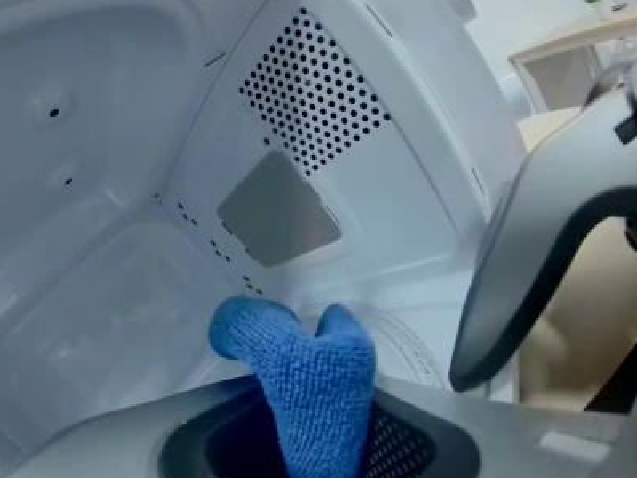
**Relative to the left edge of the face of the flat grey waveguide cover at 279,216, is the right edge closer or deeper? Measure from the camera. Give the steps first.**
Normal (right, down, forward): x=-0.45, y=0.57, z=-0.69
Result: Closer.

